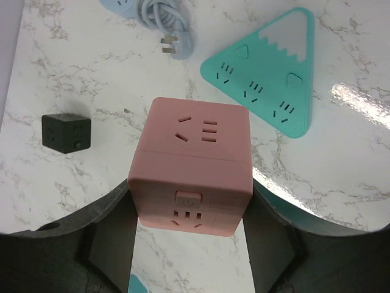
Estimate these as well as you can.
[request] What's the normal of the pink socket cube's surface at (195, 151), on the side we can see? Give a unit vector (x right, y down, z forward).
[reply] (0.04, -0.62, -0.78)
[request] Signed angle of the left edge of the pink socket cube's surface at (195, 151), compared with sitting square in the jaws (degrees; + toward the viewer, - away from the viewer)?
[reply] 2
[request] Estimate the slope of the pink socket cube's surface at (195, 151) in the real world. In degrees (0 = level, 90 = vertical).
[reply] 57°.
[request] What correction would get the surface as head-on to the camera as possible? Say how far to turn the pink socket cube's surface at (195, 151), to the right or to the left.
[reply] Turn it left by 3°.
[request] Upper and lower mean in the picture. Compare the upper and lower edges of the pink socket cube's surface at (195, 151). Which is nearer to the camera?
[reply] Lower.
